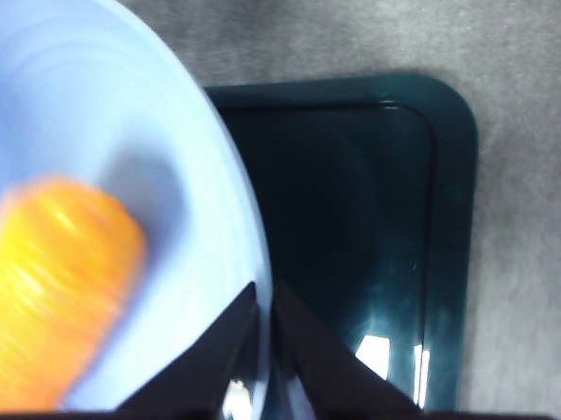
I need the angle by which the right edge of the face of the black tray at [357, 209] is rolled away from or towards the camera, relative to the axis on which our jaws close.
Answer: 28° towards
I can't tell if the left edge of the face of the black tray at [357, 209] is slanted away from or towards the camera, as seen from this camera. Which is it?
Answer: away
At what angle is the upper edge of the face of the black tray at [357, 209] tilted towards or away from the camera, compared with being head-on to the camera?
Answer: 1° towards
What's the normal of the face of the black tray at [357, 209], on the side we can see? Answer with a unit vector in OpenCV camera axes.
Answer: x=-0.43, y=0.01, z=-0.90
